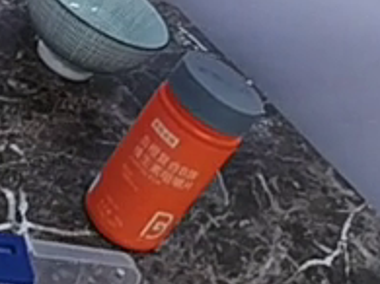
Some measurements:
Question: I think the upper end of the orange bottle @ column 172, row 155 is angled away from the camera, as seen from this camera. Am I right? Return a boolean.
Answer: False

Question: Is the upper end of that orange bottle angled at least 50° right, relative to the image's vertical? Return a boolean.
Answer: False

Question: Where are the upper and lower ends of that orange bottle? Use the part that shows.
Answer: column 237, row 72 and column 108, row 239

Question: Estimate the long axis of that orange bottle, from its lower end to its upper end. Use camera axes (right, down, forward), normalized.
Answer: [0.56, -0.72, -0.41]

